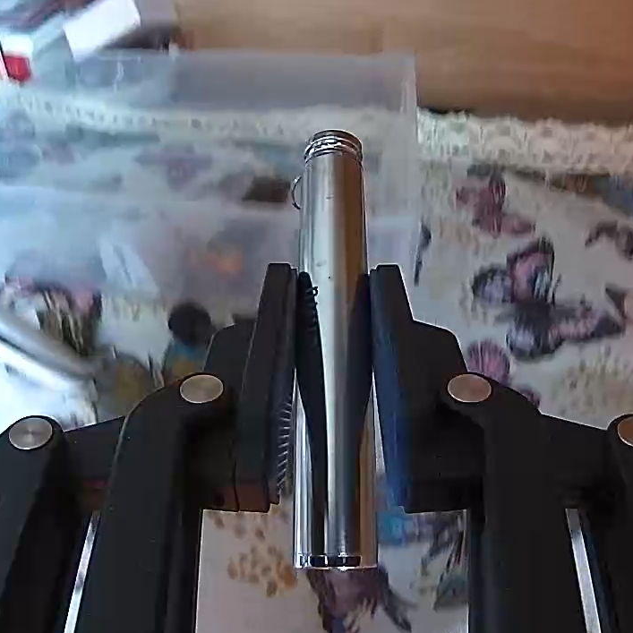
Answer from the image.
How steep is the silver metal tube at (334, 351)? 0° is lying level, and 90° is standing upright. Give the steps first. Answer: Ends: upper (334, 131); lower (334, 567)
Axis, lower to upper (right, down, forward): x=0.02, y=-0.89, z=0.46
Up: x=-0.04, y=-0.63, z=-0.78
Result: 11°.
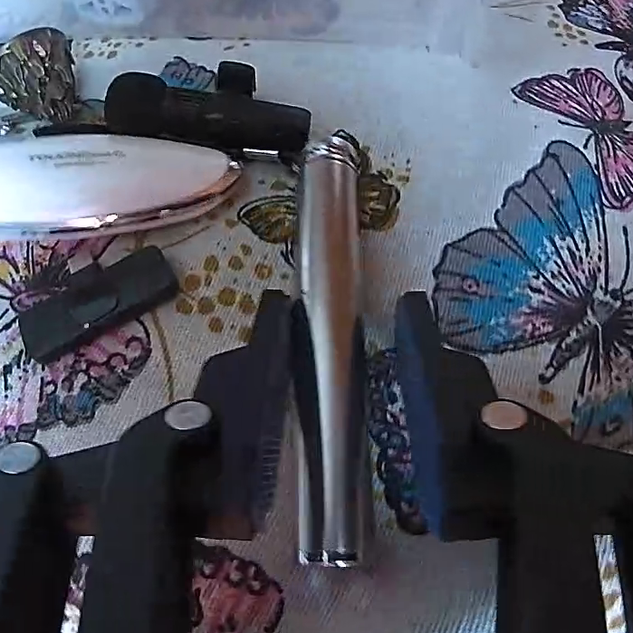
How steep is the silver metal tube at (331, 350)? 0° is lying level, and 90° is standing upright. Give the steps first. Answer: Ends: upper (326, 131); lower (338, 566)
Axis, lower to upper (right, down, forward): x=-0.01, y=-0.93, z=0.37
Up: x=-0.09, y=-0.42, z=-0.90
Result: 3°.
